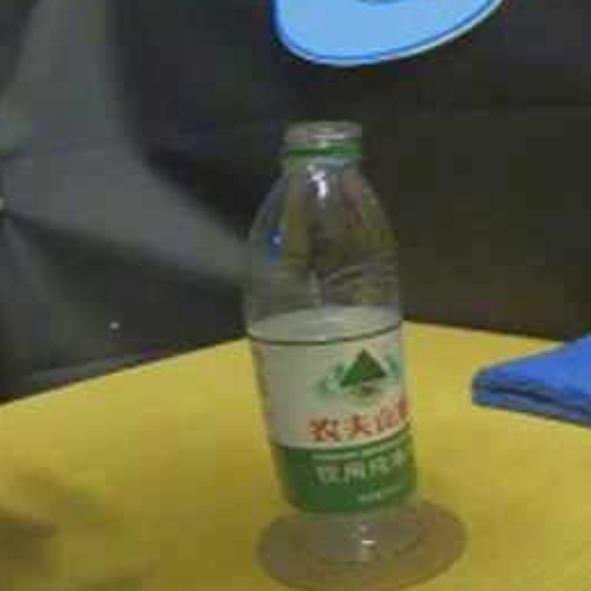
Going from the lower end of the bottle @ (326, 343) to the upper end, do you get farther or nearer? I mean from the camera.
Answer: nearer
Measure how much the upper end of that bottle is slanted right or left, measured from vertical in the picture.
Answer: 6° left
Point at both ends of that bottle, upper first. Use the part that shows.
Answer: (317, 123) and (364, 562)
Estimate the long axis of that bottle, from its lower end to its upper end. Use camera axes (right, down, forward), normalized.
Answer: x=-0.10, y=-0.99, z=-0.10
